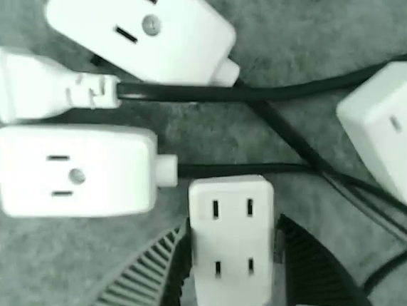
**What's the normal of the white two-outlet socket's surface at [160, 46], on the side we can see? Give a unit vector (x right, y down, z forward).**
x=0.26, y=0.34, z=-0.90

